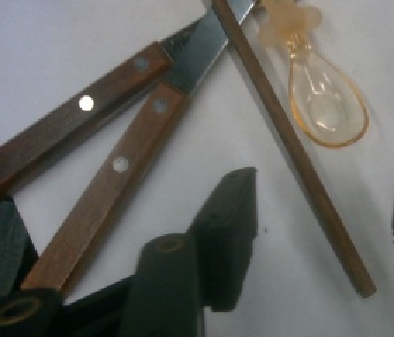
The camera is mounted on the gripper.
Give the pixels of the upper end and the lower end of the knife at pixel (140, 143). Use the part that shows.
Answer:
(223, 18) and (41, 293)
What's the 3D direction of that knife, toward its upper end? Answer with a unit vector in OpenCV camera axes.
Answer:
x=0.52, y=-0.85, z=-0.07
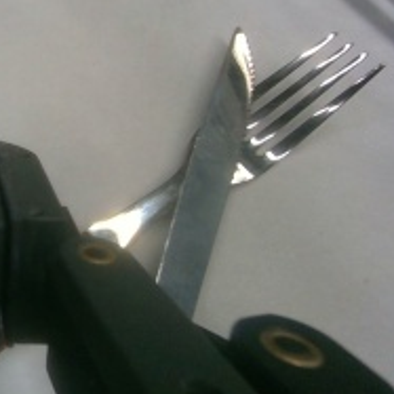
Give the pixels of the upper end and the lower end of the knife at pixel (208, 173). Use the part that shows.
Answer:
(248, 31) and (168, 308)
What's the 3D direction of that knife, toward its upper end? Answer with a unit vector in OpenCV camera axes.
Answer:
x=0.24, y=-0.85, z=0.48
